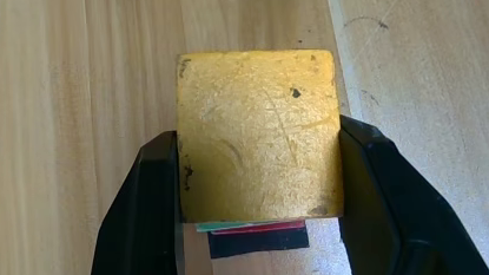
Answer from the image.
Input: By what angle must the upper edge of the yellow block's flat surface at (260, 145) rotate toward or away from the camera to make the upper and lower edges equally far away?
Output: turn it 3 degrees toward the camera
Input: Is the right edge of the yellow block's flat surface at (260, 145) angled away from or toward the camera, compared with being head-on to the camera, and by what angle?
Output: 6 degrees away
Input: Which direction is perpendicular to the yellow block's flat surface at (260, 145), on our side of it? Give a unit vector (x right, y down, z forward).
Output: [0.07, -0.07, -1.00]
